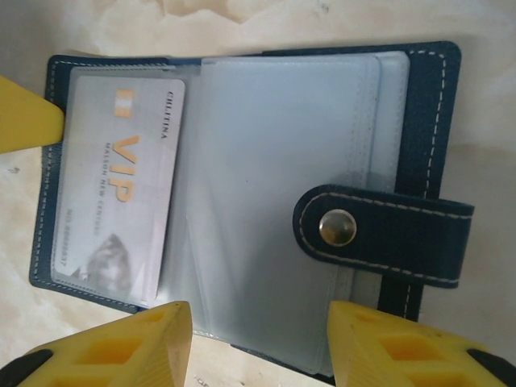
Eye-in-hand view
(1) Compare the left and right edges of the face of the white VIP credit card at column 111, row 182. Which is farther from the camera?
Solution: left
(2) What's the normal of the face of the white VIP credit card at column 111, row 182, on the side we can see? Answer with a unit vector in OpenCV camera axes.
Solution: (-0.32, -0.04, -0.95)
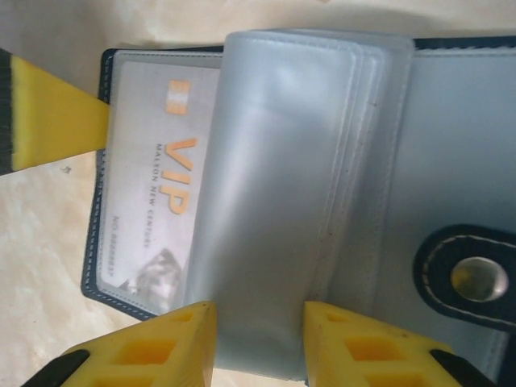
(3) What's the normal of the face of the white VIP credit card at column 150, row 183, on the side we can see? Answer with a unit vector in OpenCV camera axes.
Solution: (-0.44, 0.06, -0.90)
